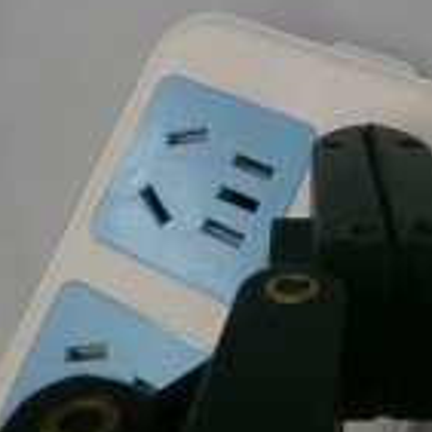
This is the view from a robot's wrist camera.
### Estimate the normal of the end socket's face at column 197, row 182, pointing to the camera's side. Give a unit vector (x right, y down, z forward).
[-0.36, -0.16, -0.92]

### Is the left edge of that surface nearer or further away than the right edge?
further away

